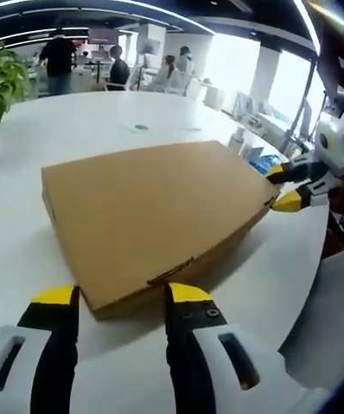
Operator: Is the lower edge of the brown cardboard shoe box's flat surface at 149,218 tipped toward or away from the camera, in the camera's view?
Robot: Toward the camera
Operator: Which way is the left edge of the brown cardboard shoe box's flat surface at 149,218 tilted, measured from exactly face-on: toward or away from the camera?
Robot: Toward the camera
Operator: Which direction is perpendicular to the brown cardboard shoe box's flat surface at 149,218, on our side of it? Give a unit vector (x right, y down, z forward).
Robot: (0.29, -0.66, -0.69)
